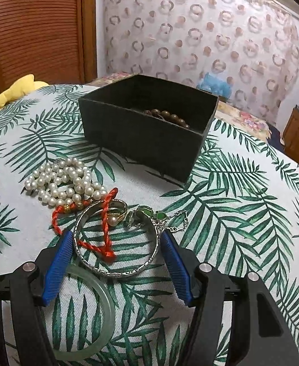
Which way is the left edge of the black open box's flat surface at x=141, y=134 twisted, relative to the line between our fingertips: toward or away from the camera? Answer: Away from the camera
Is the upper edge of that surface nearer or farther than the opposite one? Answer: Nearer
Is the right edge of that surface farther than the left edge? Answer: No
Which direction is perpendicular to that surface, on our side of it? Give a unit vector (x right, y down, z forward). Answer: x=-0.46, y=0.64, z=-0.61
